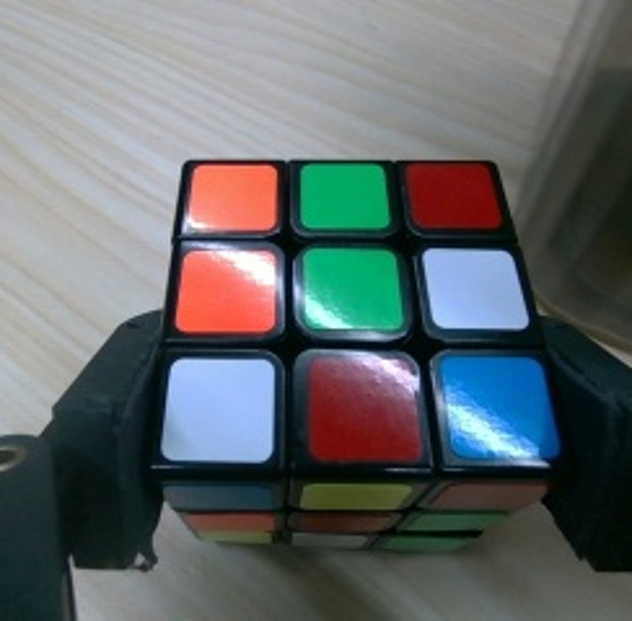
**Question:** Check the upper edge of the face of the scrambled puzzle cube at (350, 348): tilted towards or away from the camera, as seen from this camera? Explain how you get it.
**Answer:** Normal (right, down, forward): x=0.06, y=-0.47, z=-0.88
Result: away

